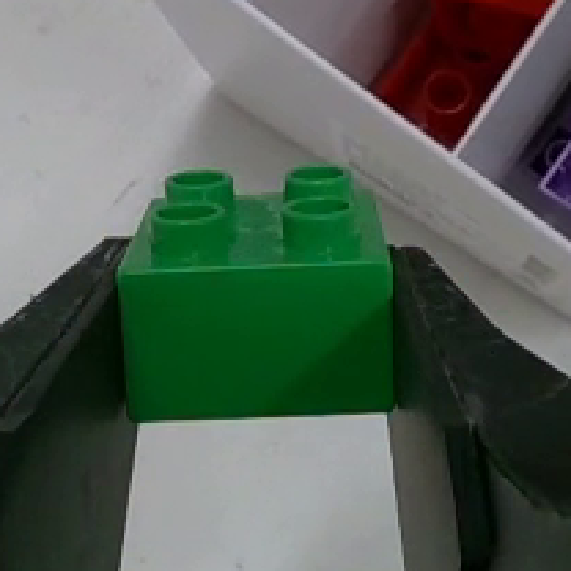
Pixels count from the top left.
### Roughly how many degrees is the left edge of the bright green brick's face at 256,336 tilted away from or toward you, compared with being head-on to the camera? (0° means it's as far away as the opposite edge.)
3 degrees away

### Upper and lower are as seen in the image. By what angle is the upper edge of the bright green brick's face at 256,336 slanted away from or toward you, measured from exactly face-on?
25 degrees toward

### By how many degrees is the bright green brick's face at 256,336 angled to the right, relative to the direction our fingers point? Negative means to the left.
0

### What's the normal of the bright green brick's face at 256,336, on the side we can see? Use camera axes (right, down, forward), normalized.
[-0.02, 0.38, -0.93]

